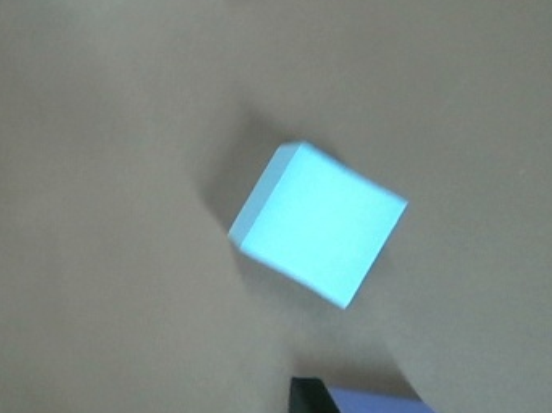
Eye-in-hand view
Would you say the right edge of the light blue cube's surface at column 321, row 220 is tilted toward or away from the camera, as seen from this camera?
away from the camera
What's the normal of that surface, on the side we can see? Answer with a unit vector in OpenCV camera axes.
(0.21, 0.09, -0.97)
